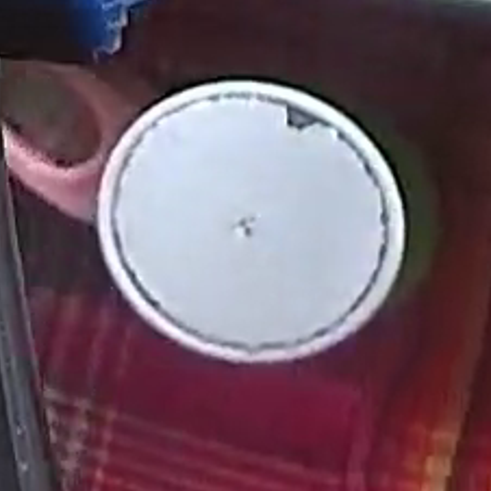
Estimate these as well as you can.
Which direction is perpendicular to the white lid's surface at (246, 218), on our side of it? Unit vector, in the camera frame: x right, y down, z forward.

[-0.30, 0.04, -0.95]

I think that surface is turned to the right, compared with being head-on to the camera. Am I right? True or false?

False.

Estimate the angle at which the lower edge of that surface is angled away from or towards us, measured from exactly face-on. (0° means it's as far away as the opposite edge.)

1° away from us.

